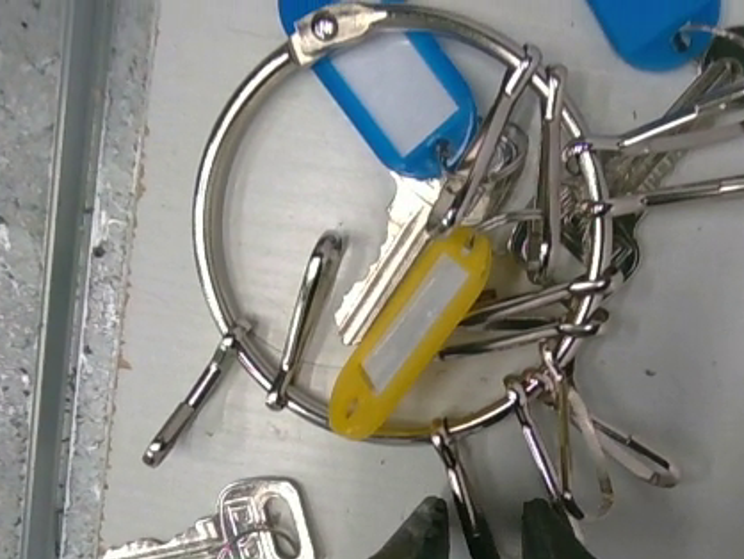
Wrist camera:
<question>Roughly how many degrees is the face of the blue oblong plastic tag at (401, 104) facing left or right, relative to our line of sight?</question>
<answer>11° left</answer>
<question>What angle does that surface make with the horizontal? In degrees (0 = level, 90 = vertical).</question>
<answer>3°</answer>
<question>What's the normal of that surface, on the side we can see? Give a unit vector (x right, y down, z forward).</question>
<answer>(-0.23, -0.05, -0.97)</answer>
